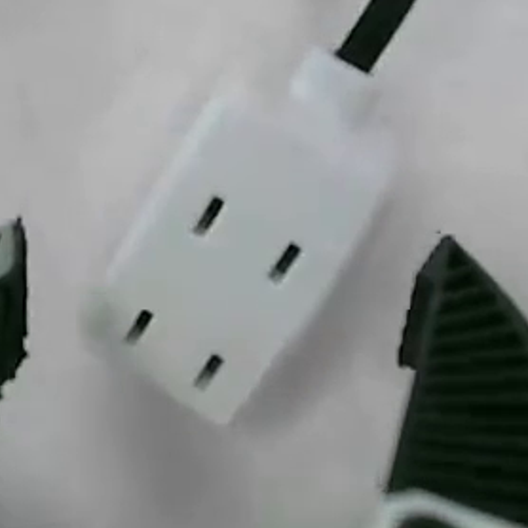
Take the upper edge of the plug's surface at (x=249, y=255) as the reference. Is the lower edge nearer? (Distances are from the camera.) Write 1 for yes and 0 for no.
0
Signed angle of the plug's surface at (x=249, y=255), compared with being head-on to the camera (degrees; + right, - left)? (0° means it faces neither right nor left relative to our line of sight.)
2
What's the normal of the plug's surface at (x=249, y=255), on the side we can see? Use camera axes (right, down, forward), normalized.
(0.04, 0.40, -0.92)
